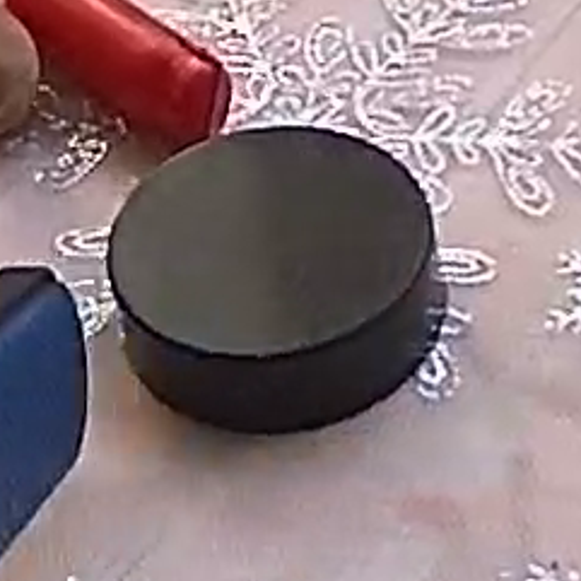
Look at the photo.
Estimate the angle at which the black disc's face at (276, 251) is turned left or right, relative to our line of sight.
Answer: Left by 9 degrees.
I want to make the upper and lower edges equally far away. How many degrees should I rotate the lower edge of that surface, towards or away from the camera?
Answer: Turn it away from the camera by 44 degrees.
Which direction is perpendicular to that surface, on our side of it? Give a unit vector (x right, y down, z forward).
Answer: [-0.11, -0.67, -0.73]
